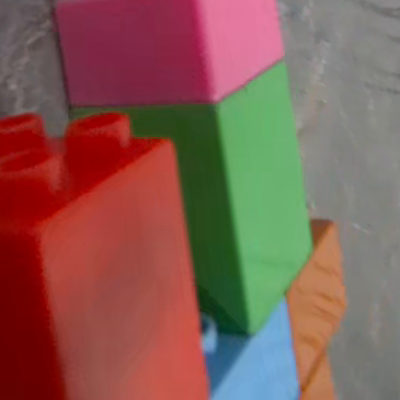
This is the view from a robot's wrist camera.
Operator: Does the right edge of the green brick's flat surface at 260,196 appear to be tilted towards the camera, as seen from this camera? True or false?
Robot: false
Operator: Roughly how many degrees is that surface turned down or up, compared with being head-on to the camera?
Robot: down by 5°
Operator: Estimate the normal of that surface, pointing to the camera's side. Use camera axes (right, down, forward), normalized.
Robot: x=0.87, y=0.05, z=-0.49
